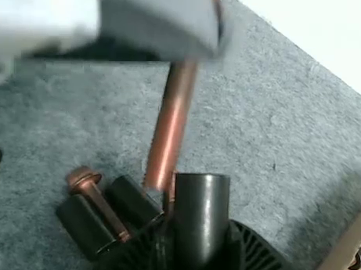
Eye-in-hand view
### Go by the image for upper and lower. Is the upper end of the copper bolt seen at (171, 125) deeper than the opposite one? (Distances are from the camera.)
Yes.

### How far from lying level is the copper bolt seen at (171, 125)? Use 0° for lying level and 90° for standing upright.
30 degrees.

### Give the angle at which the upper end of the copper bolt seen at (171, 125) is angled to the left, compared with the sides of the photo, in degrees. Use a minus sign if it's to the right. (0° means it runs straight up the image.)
-14

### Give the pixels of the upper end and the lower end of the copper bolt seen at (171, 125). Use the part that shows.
(187, 59) and (156, 190)

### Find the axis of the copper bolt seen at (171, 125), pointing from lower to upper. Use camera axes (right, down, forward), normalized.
[0.23, -0.94, 0.26]

